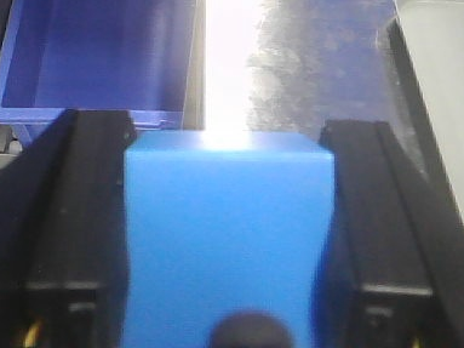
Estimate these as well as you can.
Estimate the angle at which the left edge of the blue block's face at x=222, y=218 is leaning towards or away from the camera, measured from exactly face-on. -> Towards by 6 deg.
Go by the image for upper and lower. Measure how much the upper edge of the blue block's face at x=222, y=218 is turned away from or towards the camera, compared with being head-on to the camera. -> Towards by 7 deg.
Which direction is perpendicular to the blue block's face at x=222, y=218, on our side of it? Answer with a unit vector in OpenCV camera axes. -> [0.12, 0.05, -0.99]
